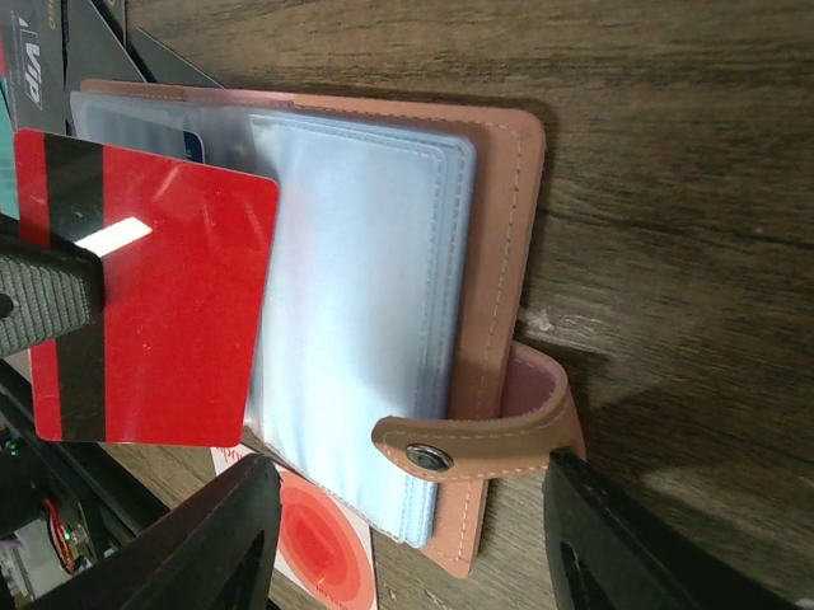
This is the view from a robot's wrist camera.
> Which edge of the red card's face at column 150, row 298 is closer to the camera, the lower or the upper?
Upper
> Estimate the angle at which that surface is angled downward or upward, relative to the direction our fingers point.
2° down
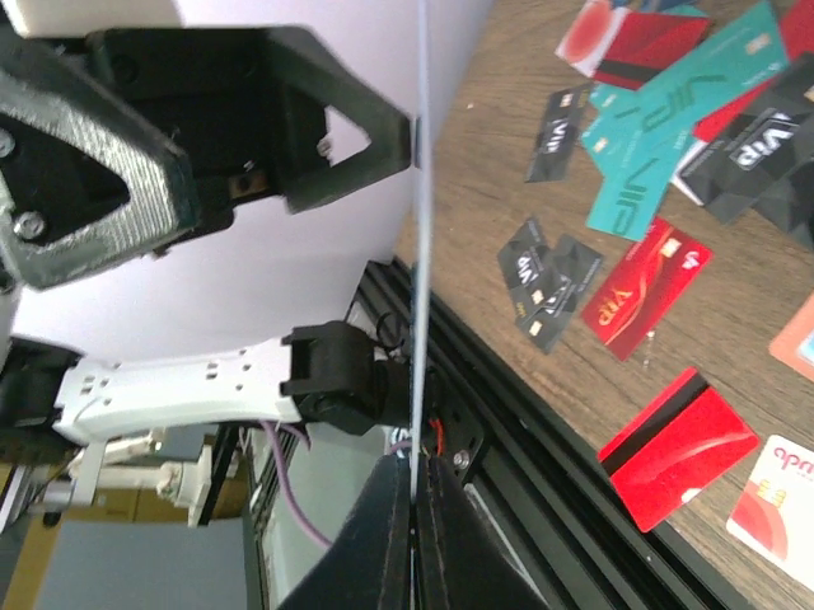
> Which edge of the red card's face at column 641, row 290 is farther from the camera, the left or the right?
Left
